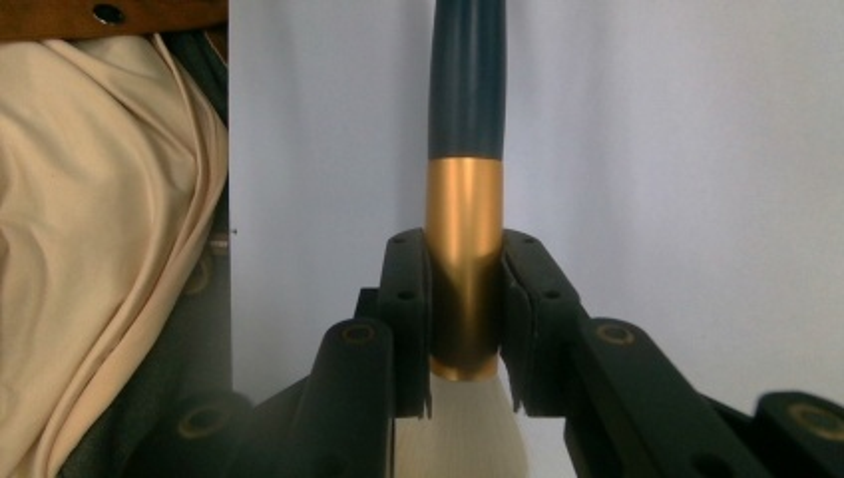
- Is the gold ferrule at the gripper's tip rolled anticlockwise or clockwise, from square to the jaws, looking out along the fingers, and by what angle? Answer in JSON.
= {"direction": "none", "degrees": 0}
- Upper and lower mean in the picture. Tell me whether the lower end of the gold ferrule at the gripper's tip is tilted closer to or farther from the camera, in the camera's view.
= farther
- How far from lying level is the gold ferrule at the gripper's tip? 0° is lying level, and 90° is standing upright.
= 7 degrees
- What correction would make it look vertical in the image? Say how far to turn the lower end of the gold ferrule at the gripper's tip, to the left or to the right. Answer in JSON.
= {"turn": "right", "degrees": 1}
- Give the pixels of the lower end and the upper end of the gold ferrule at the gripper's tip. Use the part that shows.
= (464, 380) and (467, 158)
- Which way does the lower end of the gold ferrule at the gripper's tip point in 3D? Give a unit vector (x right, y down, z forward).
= x=-0.01, y=1.00, z=0.08
